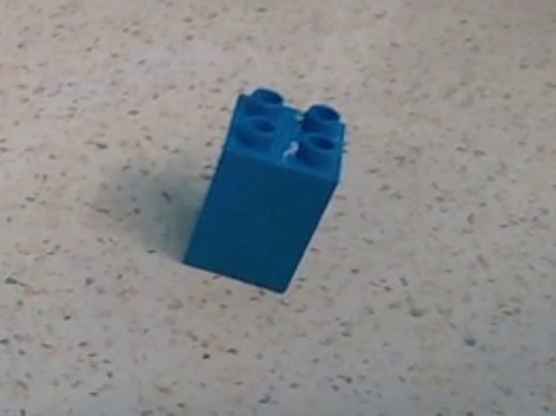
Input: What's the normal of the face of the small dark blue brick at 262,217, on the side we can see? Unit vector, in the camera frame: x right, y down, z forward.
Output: x=-0.08, y=0.52, z=-0.85
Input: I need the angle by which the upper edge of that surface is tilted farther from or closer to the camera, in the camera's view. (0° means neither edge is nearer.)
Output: closer by 32 degrees
